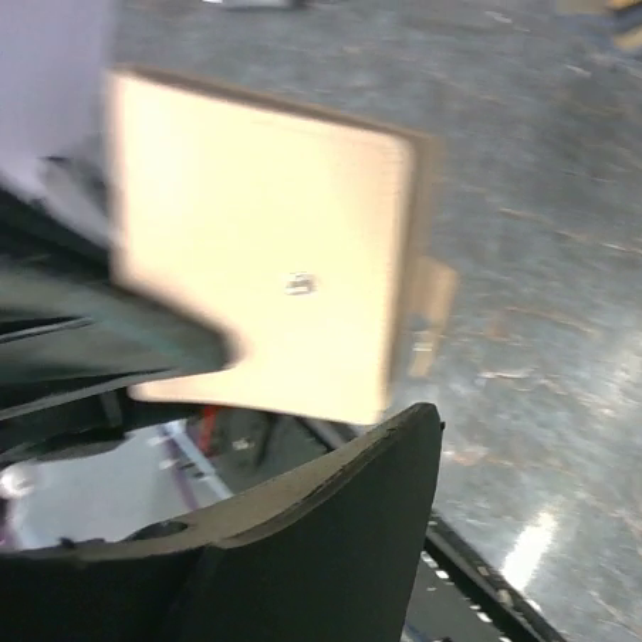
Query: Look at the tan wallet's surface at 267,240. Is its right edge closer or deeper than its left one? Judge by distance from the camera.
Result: closer
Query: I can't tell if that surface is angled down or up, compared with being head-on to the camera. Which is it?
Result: down
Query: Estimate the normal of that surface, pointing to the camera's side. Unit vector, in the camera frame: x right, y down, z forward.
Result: (-0.23, 0.55, -0.81)
